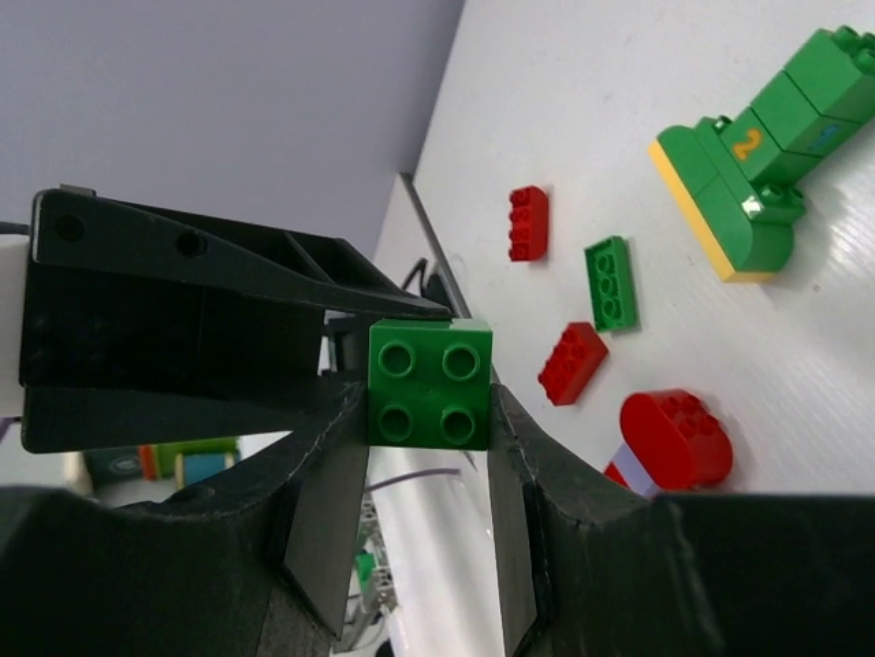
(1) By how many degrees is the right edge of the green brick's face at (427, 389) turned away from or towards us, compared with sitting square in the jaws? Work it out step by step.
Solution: Normal (right, down, forward): x=-0.06, y=0.06, z=-1.00
Line between the fingertips: x=1.00, y=0.00, z=-0.03
Result: towards us by 2 deg
